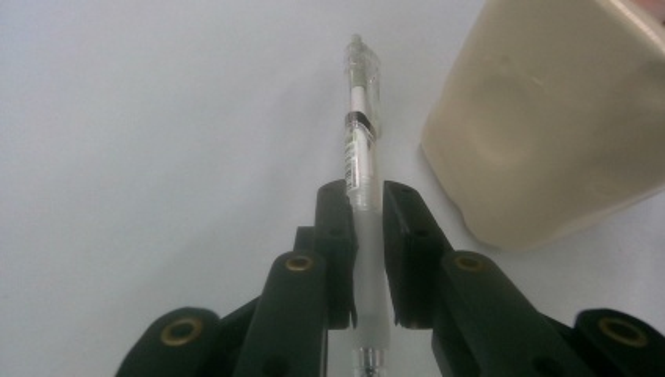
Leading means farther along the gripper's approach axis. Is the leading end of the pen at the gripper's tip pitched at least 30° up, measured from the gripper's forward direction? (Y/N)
Y

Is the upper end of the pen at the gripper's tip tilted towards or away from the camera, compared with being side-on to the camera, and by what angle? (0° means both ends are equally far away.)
23° away

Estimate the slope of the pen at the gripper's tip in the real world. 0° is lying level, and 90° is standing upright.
8°

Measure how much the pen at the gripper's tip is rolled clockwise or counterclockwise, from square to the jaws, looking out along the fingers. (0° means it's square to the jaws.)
1° counterclockwise

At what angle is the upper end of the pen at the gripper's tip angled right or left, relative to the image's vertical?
3° left

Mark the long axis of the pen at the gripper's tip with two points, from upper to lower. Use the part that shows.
(358, 35) and (374, 376)

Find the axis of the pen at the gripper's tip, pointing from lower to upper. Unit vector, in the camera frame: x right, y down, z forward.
[-0.01, -0.94, 0.35]

